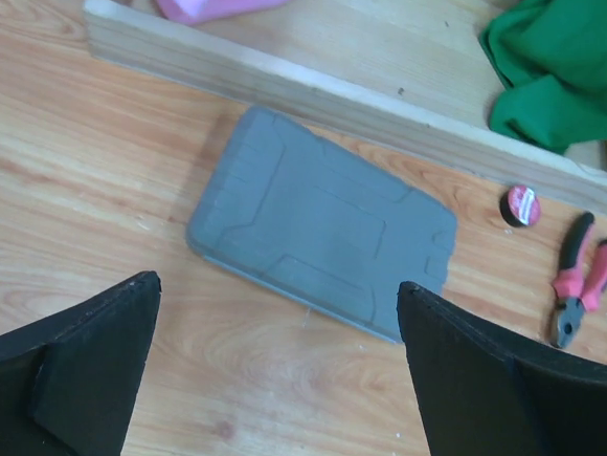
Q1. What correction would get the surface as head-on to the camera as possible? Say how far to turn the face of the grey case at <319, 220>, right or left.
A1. turn it left by 24 deg

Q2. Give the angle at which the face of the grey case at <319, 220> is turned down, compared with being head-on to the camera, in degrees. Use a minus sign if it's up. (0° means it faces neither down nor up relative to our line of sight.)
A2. -15

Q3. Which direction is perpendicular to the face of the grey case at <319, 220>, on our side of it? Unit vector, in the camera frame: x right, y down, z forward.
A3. x=0.36, y=-0.22, z=-0.91

